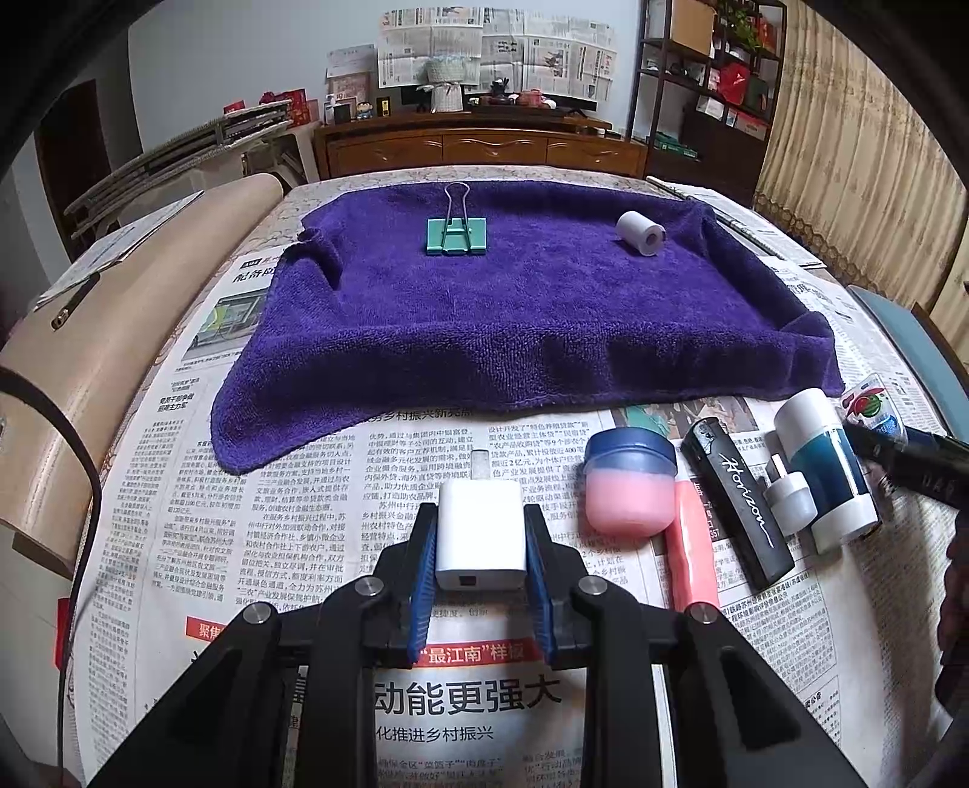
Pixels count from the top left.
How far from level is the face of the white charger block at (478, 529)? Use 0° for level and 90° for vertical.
2 degrees.
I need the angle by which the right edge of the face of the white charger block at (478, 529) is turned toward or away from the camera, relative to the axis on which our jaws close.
Away from the camera by 2 degrees.
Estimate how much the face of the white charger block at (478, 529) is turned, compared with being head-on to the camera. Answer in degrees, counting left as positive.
-3
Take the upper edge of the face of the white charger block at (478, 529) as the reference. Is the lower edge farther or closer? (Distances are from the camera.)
Closer.
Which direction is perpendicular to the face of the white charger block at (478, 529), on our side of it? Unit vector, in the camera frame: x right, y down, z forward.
[0.06, -0.66, -0.75]
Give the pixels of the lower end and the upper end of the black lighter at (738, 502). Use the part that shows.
(776, 583) and (693, 423)
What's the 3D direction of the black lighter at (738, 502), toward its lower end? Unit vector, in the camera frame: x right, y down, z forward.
[0.27, 0.73, -0.63]
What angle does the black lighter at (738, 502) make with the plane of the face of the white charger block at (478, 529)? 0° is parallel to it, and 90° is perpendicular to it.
0 degrees.
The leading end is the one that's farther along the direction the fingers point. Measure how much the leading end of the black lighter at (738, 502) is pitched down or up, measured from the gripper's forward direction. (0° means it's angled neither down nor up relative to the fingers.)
Up by 38 degrees.
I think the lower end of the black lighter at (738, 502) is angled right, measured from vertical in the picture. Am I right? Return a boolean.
True
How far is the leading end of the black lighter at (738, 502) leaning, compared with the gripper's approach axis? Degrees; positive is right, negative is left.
-18
